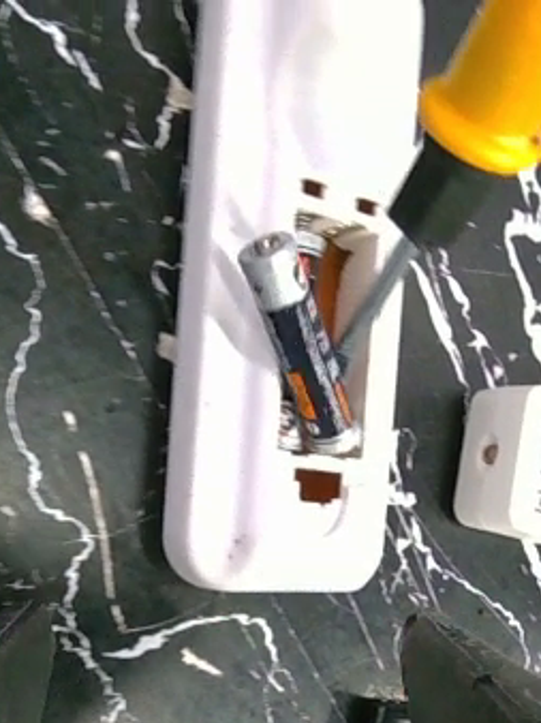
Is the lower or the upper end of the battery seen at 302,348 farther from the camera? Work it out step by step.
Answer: Ends: upper 263,236; lower 340,455
Axis, lower to upper (right, down, forward): [-0.34, -0.90, -0.29]
Result: Lower
